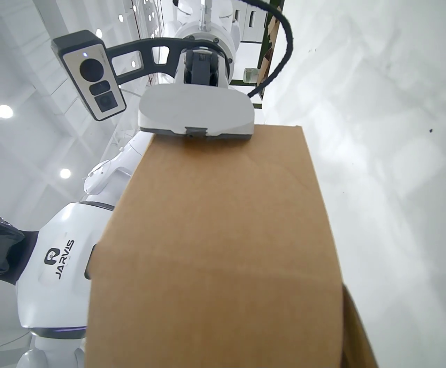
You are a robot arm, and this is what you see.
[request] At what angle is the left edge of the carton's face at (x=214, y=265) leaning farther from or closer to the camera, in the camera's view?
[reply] closer to the camera by 1°
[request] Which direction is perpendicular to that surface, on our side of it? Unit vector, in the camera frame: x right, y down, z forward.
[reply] (0.06, -0.54, -0.84)
